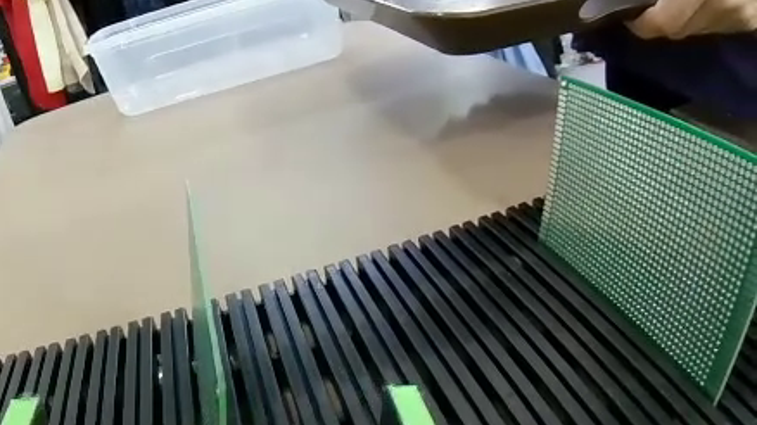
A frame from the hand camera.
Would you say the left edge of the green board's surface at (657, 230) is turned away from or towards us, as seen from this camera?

Away from us

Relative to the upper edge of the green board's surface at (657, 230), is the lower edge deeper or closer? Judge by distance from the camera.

Deeper

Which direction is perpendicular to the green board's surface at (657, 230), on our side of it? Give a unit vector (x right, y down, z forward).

[-0.94, 0.11, -0.32]

